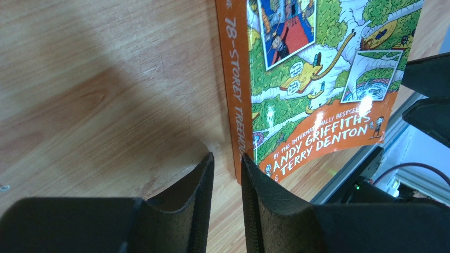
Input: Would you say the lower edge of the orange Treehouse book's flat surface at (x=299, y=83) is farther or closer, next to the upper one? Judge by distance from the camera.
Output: Farther.
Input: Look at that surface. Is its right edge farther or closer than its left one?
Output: Farther.
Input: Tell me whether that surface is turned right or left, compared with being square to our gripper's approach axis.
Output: Right.
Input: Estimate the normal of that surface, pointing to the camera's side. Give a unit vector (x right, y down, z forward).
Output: [0.51, 0.46, -0.73]
